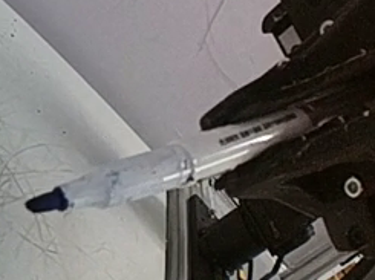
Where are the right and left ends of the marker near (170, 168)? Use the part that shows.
(310, 116) and (28, 212)
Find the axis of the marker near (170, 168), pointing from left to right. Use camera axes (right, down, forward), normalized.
(0.73, -0.22, 0.65)
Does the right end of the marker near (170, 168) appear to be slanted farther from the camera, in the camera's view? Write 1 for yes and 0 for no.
1
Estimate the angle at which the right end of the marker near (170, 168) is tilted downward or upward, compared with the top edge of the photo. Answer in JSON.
{"direction": "up", "degrees": 19}
